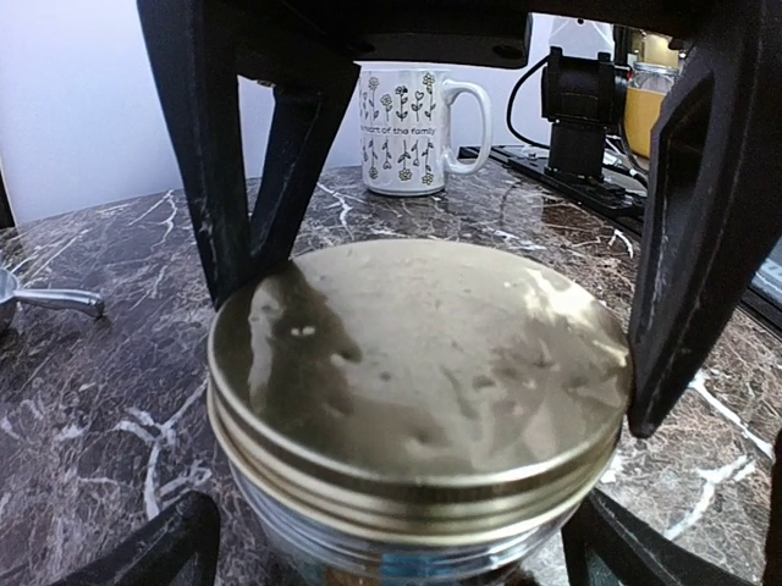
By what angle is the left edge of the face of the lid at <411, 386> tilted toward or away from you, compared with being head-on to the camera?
5 deg toward me
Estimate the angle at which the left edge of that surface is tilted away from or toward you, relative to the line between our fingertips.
2 deg toward me
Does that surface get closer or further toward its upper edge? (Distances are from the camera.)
further
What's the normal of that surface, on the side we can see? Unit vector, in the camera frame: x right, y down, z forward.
[0.03, -0.88, -0.47]
